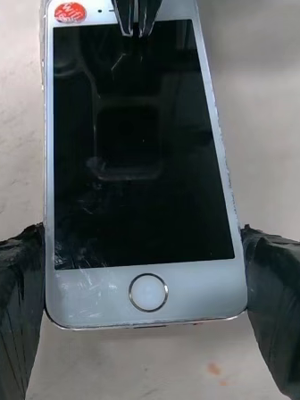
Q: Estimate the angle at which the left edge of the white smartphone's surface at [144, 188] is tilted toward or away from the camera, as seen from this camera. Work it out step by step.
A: Normal (right, down, forward): [0.08, -0.35, -0.94]
Result: 4 deg toward the camera
